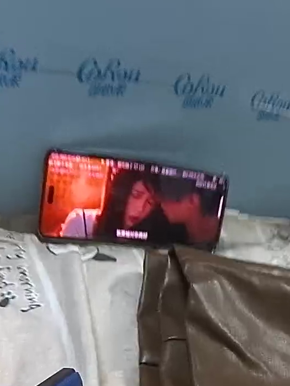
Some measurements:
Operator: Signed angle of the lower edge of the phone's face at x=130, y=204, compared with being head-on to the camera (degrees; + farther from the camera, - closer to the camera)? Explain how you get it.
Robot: Normal (right, down, forward): [0.26, 0.03, -0.97]
Result: 3
